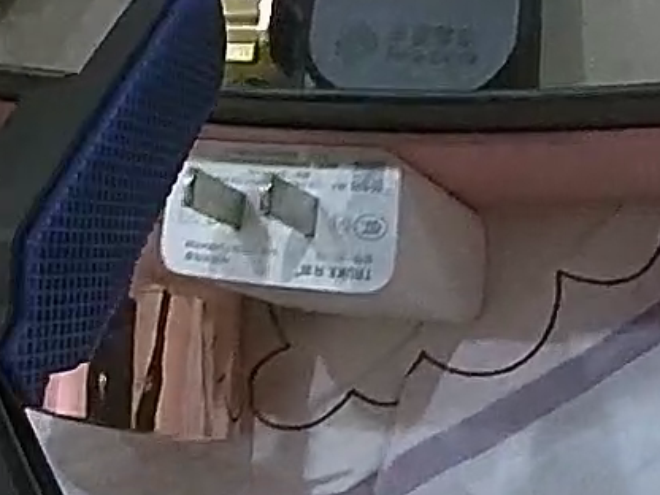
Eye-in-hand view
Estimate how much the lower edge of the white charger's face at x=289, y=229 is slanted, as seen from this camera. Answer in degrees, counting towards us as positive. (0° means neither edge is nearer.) 7
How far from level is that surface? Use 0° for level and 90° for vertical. 5°
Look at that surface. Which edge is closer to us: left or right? the right edge
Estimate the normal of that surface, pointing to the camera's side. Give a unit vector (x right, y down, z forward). (-0.41, -0.08, -0.91)
